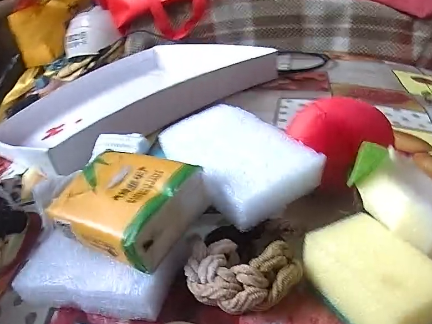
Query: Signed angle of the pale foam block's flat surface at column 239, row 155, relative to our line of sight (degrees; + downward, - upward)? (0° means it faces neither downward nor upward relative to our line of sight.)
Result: -53
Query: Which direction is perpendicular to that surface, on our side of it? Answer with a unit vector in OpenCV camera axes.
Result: [-0.20, -0.77, -0.60]
